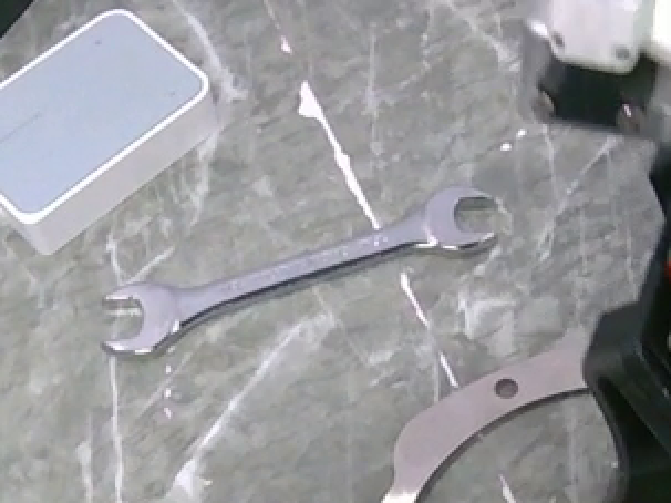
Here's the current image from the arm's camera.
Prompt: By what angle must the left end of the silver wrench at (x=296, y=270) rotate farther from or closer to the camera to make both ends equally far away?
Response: turn it farther from the camera by 6°

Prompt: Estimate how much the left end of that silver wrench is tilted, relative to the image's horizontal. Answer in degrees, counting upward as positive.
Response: -18

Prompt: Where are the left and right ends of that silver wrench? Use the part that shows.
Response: (x=99, y=333) and (x=494, y=207)

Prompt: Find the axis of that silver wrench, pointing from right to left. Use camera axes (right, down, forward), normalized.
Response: (-0.94, 0.29, -0.15)

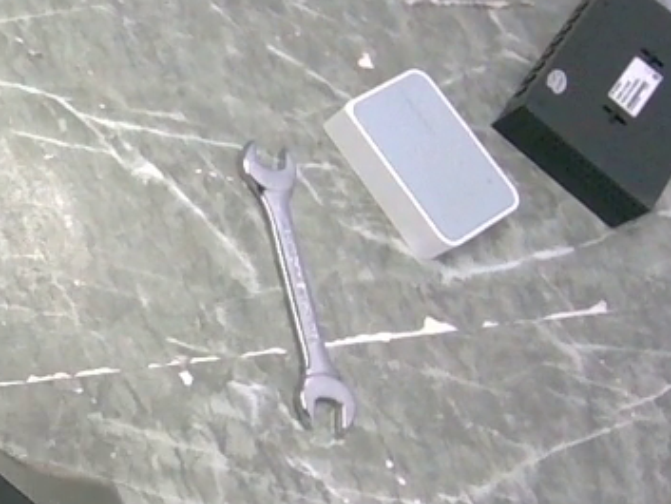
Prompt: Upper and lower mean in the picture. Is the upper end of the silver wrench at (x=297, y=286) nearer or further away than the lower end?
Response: further away

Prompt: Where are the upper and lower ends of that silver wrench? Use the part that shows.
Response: (x=262, y=139) and (x=331, y=436)

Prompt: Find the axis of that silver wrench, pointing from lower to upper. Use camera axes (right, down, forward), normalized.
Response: (-0.23, -0.93, 0.30)

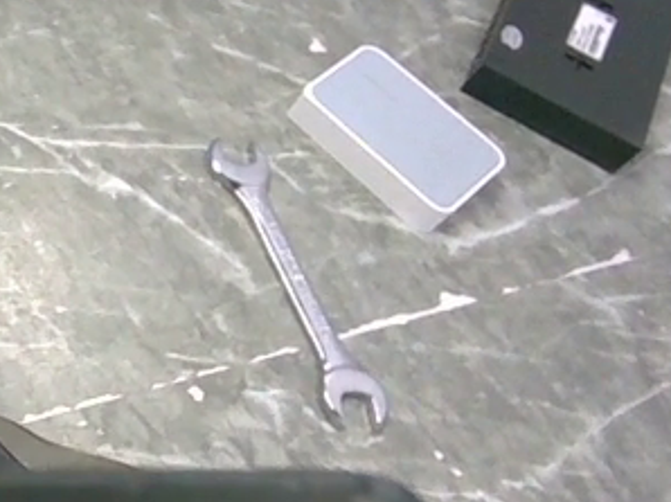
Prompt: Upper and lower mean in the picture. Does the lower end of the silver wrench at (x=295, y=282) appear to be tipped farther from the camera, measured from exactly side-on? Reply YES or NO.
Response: NO

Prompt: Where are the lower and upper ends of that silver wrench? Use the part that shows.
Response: (x=370, y=436) and (x=225, y=137)

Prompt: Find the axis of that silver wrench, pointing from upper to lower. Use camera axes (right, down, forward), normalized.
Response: (0.40, 0.85, -0.33)

